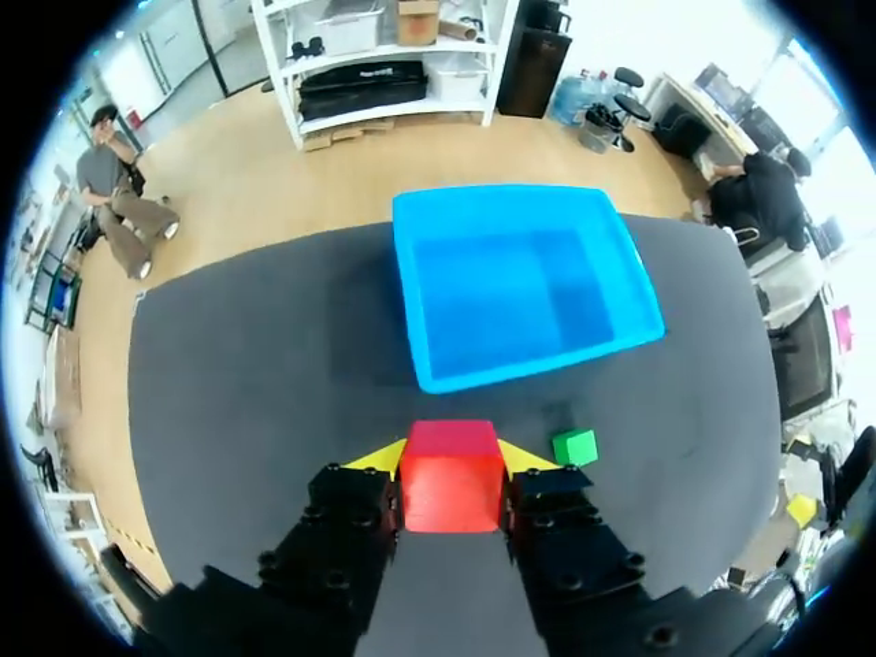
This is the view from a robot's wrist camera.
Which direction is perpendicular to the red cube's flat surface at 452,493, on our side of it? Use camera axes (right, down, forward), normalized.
(-0.05, -0.13, -0.99)

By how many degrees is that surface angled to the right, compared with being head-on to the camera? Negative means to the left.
0

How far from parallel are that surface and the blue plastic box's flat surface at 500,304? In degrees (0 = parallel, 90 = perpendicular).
9°

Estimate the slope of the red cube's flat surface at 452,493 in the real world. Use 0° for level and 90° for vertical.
11°

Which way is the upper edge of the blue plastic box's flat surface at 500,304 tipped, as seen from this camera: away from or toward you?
away

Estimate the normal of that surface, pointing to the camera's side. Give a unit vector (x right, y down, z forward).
(0.05, -0.26, -0.96)

